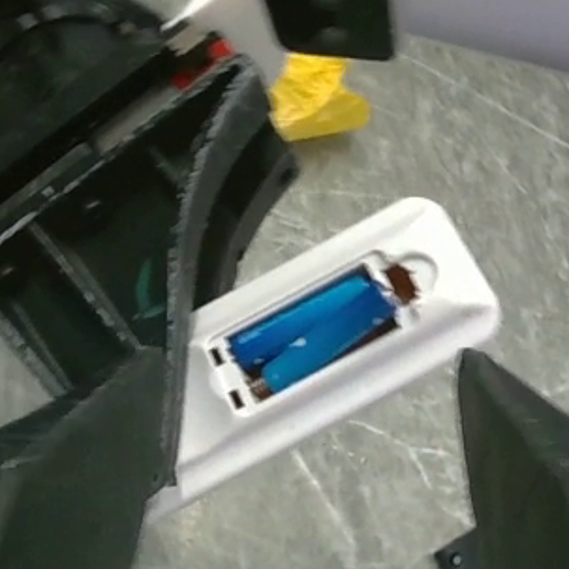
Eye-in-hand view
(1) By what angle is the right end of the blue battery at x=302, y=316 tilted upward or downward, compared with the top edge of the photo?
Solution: 33° upward
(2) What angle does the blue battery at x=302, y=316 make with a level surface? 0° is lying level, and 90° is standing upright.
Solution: 32°
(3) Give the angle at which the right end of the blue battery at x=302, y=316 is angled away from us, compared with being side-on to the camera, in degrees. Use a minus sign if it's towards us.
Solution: -3
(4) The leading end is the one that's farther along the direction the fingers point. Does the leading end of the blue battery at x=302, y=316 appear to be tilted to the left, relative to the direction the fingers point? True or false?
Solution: false
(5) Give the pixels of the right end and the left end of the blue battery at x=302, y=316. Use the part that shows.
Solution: x=369, y=273 and x=235, y=360
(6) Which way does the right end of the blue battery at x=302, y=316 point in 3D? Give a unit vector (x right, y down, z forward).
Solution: [0.84, -0.55, -0.06]
